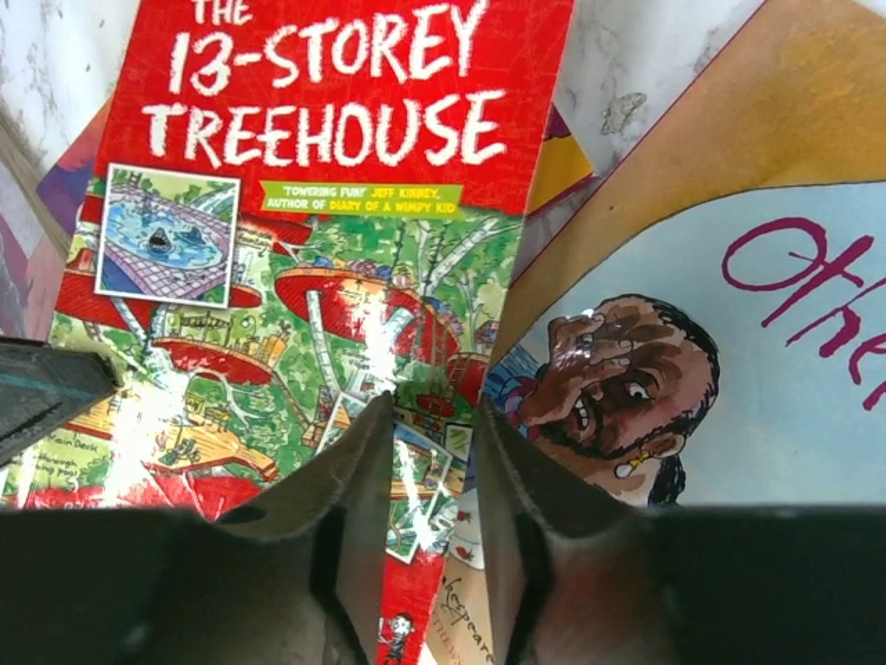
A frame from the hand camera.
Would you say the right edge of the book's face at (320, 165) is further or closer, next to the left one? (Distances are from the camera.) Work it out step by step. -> Normal (right, down, forward): x=-0.21, y=0.06, z=-0.98
Result: Closer
